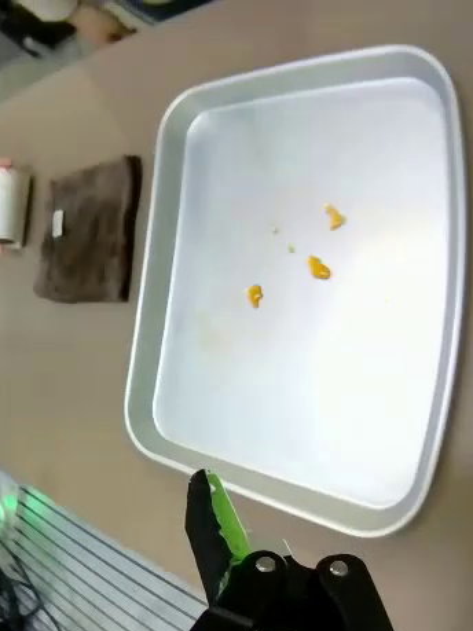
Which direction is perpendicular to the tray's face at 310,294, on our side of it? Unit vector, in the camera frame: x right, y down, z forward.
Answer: (-0.55, -0.10, -0.83)
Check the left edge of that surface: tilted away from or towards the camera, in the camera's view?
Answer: away from the camera
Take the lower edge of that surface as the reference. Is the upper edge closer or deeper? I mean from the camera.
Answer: deeper
